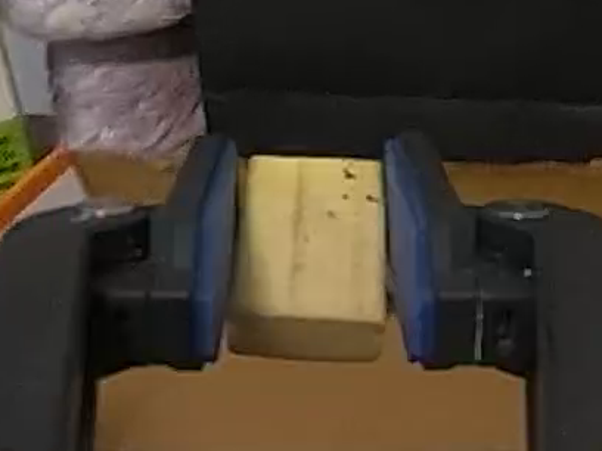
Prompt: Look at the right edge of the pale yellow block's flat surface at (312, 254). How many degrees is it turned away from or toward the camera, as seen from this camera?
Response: 5° away

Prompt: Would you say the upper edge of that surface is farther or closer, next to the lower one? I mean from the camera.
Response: farther

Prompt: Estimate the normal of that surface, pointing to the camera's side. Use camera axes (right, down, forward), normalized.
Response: (0.06, -0.46, -0.88)

